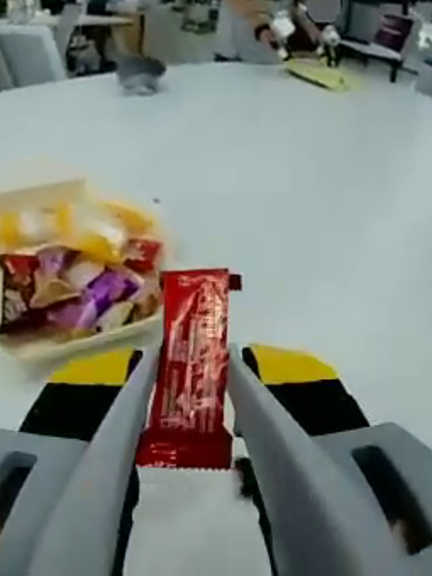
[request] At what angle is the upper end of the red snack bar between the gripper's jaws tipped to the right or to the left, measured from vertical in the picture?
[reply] Right by 5°.
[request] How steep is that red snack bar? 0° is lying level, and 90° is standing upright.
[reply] 17°.
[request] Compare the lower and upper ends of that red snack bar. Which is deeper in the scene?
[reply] Upper.
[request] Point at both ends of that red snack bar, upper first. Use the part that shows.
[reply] (201, 266) and (182, 472)
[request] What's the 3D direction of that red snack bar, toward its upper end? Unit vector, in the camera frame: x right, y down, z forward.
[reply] (0.04, -0.89, 0.45)
